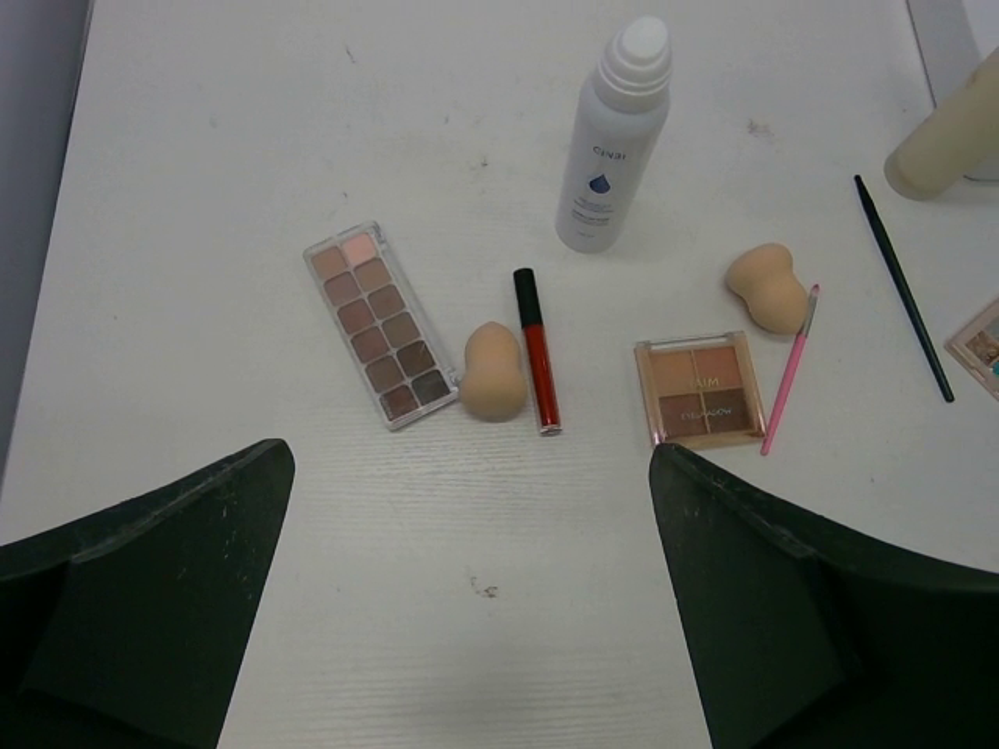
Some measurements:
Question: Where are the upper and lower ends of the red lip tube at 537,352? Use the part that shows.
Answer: 521,268 and 553,434

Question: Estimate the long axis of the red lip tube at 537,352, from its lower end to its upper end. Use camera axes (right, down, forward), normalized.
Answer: x=-0.16, y=-0.95, z=0.25

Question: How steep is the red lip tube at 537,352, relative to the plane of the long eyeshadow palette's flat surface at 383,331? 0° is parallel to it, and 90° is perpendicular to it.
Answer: 1°

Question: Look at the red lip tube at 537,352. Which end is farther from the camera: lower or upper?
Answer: The upper end

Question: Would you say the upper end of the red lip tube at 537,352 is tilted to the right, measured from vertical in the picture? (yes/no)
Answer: No

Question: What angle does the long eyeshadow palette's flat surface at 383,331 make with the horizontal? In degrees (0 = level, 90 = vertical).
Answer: 0°

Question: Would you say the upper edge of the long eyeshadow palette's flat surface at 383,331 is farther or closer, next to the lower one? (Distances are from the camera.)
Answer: Farther

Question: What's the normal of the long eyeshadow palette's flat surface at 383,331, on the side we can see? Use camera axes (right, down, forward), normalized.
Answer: x=0.00, y=-0.28, z=-0.96

